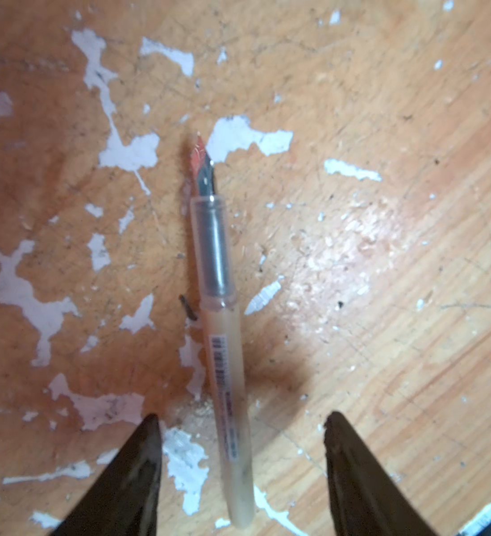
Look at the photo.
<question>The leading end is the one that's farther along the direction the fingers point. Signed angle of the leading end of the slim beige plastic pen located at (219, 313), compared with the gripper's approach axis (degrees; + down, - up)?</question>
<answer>-74</answer>
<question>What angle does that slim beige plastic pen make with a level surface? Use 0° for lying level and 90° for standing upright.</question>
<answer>3°</answer>
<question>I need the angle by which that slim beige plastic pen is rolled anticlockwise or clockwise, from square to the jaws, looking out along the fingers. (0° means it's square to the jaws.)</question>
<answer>Anticlockwise by 6°</answer>
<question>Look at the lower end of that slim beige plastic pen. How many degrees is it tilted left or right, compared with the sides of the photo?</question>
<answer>Right by 6°</answer>
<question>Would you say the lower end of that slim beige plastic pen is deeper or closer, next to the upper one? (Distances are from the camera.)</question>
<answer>Deeper</answer>
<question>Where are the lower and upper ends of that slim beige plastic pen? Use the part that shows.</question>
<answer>(244, 527) and (200, 136)</answer>
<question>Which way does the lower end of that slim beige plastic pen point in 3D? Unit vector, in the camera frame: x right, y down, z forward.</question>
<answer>x=0.10, y=0.97, z=0.21</answer>
